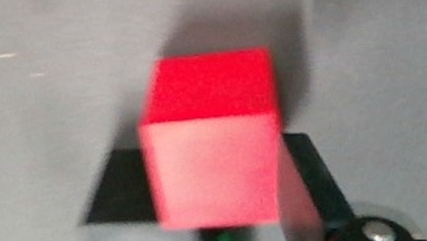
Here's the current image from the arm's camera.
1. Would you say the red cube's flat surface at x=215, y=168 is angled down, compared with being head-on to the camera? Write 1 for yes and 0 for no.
1
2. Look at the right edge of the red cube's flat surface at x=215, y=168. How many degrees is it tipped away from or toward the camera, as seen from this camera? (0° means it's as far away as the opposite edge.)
Toward the camera by 2 deg.
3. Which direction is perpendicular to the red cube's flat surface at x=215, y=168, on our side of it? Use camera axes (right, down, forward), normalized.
[-0.03, 0.52, -0.86]
